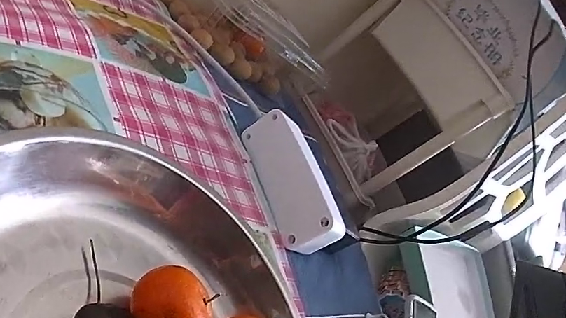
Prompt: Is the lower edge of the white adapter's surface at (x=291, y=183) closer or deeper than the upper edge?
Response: closer

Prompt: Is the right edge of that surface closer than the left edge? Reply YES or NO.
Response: YES

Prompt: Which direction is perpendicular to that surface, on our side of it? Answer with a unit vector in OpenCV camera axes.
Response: (-0.46, -0.31, -0.83)

